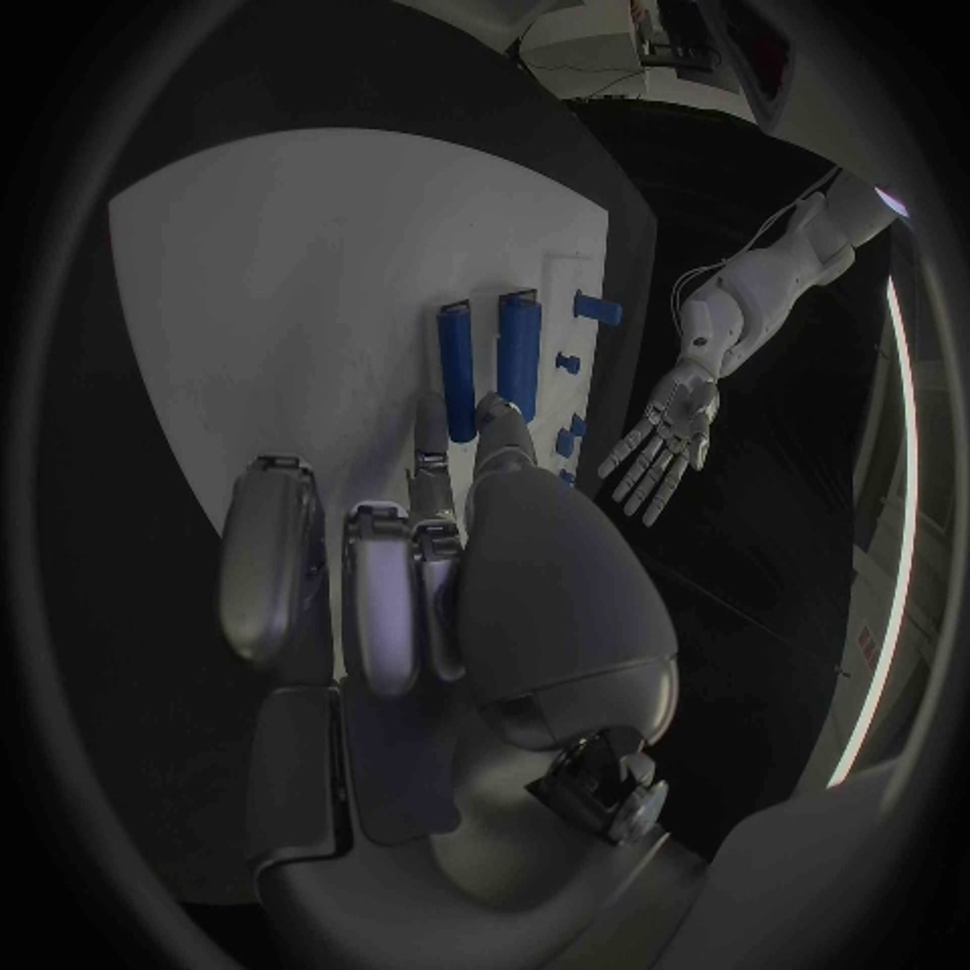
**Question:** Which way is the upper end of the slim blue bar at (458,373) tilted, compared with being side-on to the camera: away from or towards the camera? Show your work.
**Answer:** Ends: upper (452,303); lower (464,442)
Axis, lower to upper (right, down, forward): x=-0.04, y=-0.73, z=-0.68
Result: towards

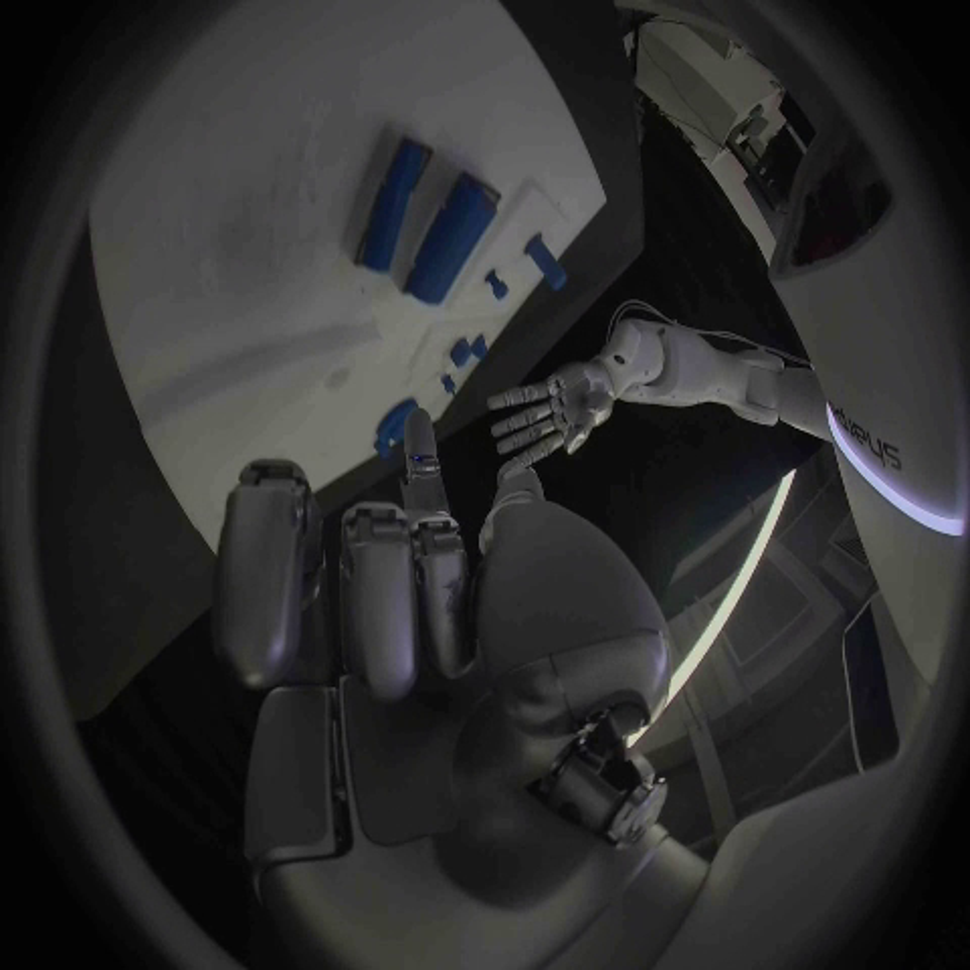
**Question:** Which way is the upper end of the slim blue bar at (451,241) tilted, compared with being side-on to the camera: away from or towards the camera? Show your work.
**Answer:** Ends: upper (484,183); lower (420,300)
Axis, lower to upper (right, down, forward): x=0.59, y=-0.46, z=-0.66
Result: towards

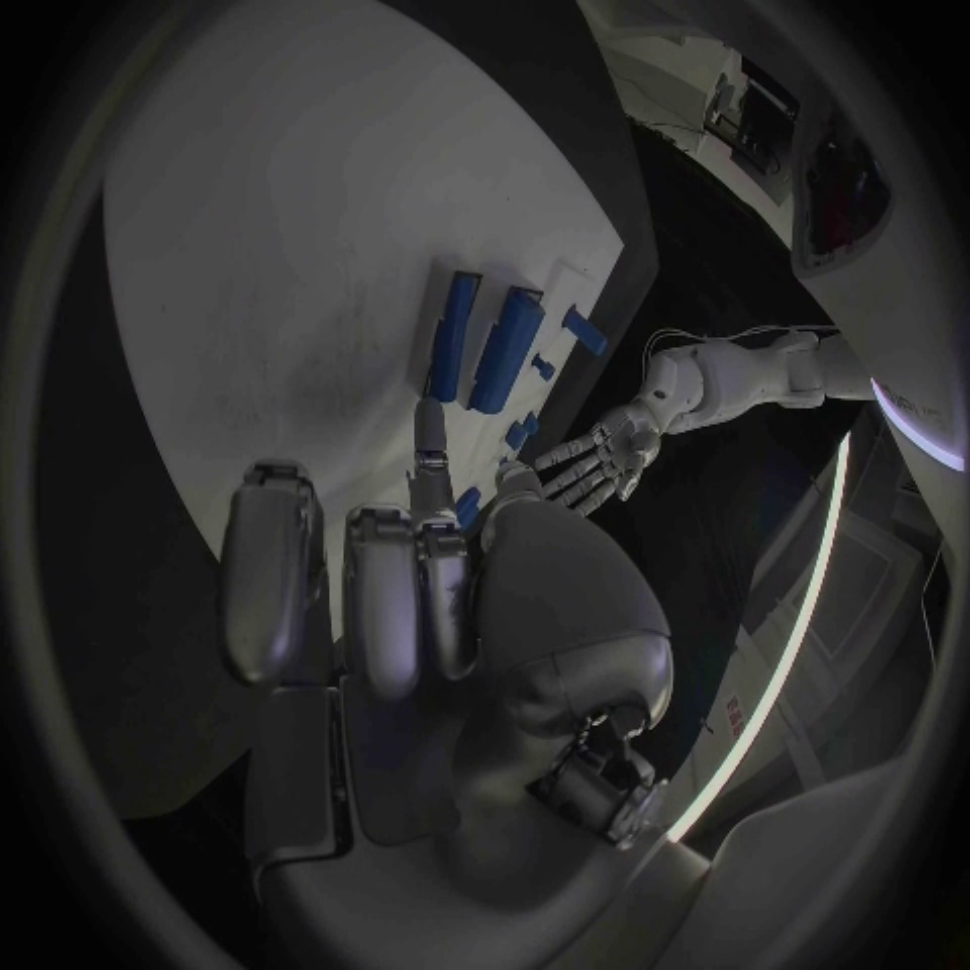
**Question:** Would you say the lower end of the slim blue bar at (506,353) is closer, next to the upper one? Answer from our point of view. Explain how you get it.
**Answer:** Ends: lower (480,412); upper (532,293)
Axis, upper to lower (right, down, forward): x=-0.42, y=0.65, z=0.63
Result: no

